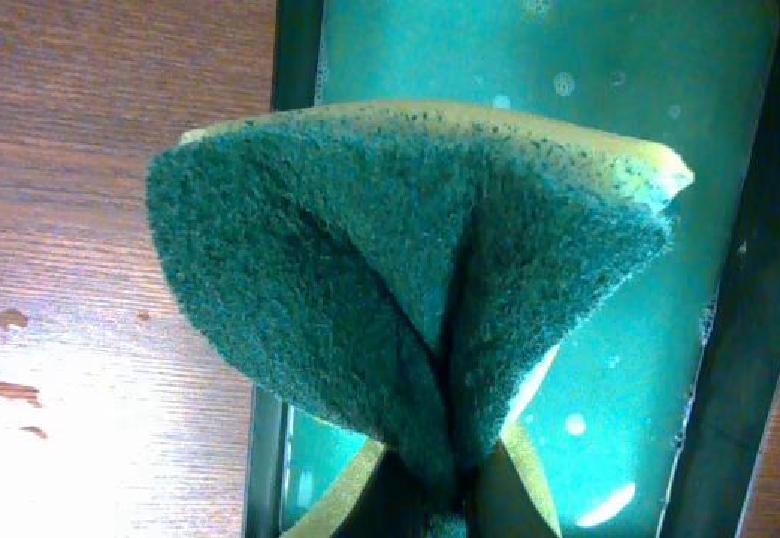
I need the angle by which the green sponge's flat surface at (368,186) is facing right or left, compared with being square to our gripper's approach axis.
0 degrees
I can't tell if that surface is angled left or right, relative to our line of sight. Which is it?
left
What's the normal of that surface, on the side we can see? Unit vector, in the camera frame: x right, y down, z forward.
(-0.12, 0.28, -0.95)
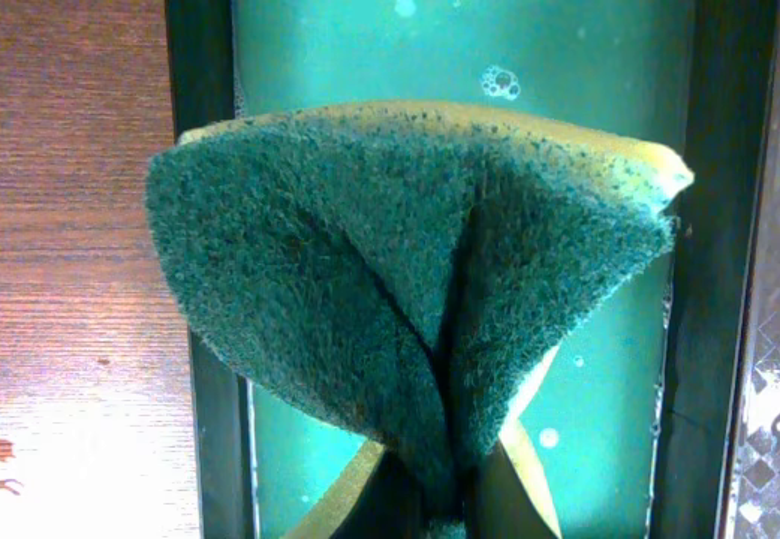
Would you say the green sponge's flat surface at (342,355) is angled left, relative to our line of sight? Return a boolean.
true
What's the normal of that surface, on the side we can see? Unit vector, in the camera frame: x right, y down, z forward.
(-0.19, 0.20, -0.96)
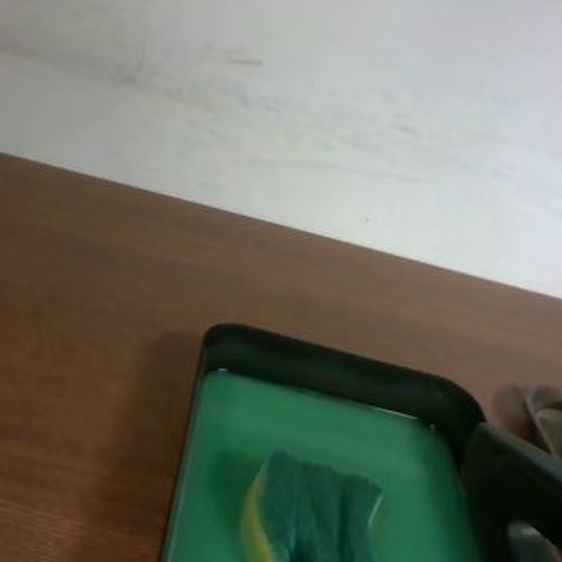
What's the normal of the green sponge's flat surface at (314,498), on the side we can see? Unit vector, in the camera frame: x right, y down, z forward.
(0.35, -0.80, -0.50)
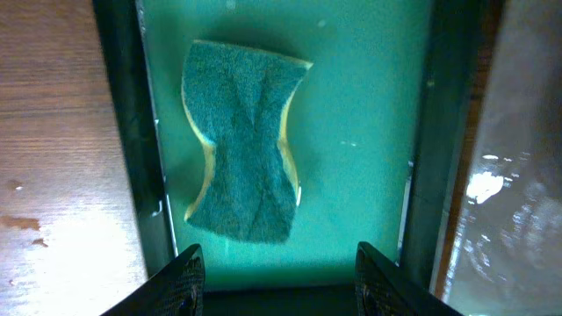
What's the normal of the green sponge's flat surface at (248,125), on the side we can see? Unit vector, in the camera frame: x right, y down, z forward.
(0.15, 0.24, -0.96)
